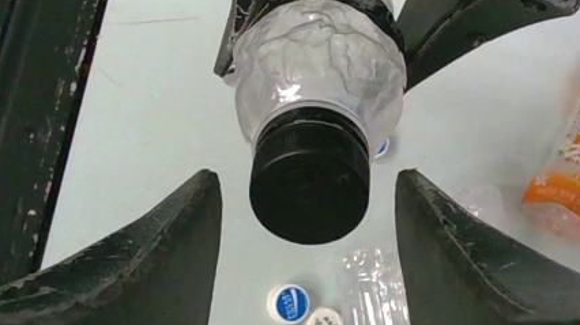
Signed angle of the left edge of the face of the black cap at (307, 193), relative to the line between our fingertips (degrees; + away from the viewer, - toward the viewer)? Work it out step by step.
Normal (right, down, forward): (-0.05, 0.53, -0.85)
Line between the fingertips: (1.00, -0.01, -0.04)
Result: 1
